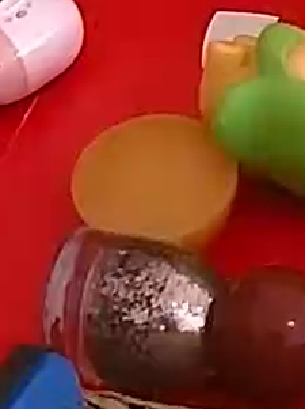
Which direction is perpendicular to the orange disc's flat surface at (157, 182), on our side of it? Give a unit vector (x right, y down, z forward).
[-0.18, -0.61, -0.77]

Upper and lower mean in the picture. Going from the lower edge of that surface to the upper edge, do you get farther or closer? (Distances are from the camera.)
farther

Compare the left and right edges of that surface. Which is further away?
left

